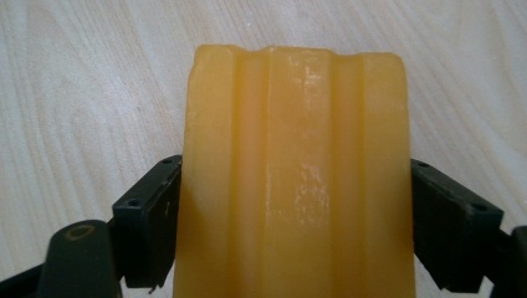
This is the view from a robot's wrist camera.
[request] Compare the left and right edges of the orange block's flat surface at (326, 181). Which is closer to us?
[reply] left
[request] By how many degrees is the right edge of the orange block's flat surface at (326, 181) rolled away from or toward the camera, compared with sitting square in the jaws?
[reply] away by 5 deg
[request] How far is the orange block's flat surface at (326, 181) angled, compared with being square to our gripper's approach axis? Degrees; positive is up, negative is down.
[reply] 23
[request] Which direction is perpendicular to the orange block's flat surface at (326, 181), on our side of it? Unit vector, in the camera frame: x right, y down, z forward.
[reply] x=0.10, y=-0.08, z=-0.99
